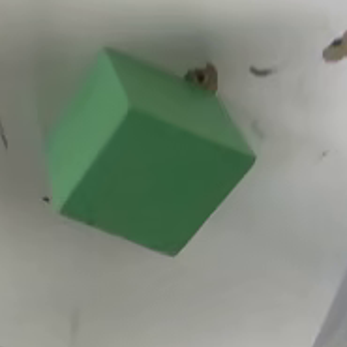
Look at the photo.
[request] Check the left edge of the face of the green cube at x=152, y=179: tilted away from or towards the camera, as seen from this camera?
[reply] towards
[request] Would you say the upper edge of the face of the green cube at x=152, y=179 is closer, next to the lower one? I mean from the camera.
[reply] yes
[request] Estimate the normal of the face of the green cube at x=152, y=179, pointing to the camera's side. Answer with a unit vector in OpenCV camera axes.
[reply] x=0.25, y=0.55, z=-0.79
